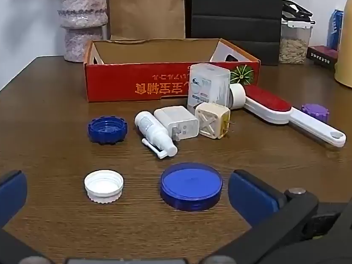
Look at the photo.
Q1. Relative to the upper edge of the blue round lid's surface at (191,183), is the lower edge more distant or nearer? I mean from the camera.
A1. nearer

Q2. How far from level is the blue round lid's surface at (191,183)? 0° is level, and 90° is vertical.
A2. 1 deg

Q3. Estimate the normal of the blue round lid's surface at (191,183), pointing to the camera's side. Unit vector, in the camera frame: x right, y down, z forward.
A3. x=0.04, y=-0.88, z=-0.48

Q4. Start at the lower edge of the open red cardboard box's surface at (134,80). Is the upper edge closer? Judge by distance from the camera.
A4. yep

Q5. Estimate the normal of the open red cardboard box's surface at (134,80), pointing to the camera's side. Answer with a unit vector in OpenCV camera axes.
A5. x=0.20, y=0.52, z=-0.83

